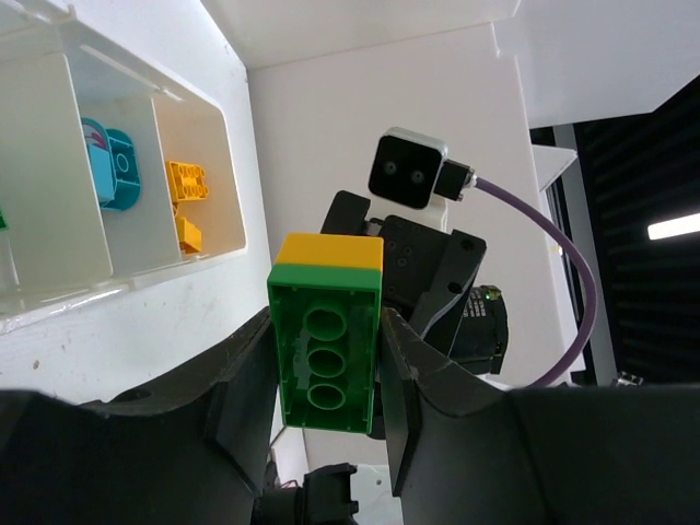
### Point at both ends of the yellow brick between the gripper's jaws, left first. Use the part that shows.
[276, 247] and [383, 253]

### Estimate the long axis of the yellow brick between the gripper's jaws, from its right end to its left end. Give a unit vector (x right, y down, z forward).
[-1.00, -0.06, 0.03]

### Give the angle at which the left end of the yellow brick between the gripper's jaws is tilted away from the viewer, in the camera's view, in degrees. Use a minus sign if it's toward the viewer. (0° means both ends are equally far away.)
4

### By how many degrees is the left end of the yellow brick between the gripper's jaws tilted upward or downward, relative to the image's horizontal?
up by 3 degrees

